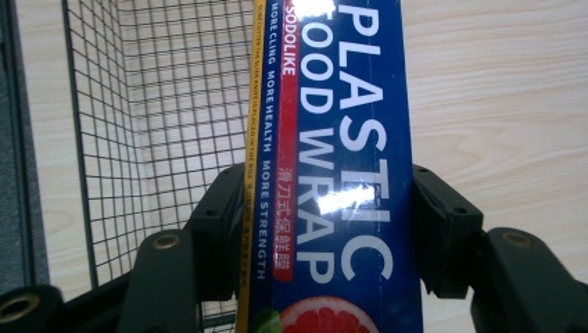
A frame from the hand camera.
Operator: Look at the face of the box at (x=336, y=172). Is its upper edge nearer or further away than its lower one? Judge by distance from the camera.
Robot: Further away.
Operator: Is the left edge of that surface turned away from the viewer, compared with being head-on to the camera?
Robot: No.
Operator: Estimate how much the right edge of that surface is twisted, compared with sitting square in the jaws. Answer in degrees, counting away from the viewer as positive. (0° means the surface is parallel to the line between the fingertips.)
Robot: 7
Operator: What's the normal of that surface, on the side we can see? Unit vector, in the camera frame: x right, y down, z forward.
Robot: x=0.12, y=-0.24, z=-0.96
